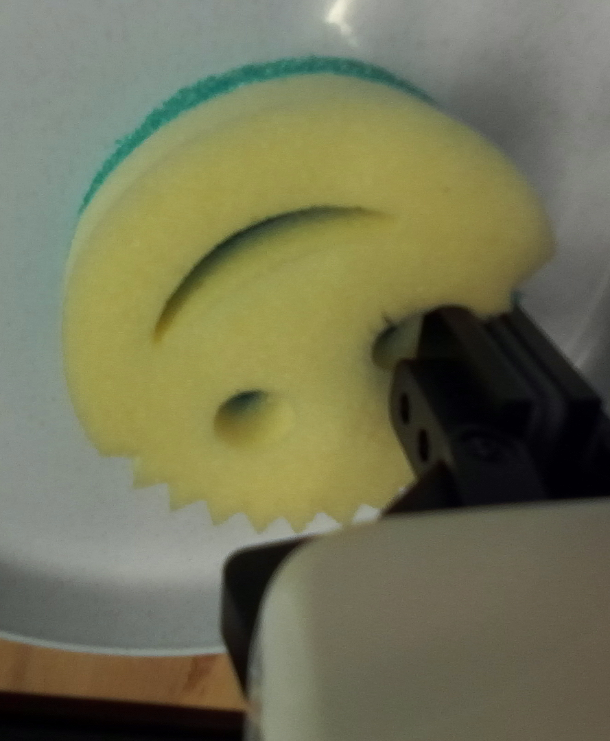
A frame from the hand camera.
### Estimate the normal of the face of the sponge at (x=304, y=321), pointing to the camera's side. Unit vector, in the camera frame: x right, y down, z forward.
(0.18, 0.53, -0.83)

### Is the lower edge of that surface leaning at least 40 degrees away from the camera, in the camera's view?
no

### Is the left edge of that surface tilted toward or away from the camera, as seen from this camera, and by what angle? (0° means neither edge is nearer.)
toward by 12 degrees

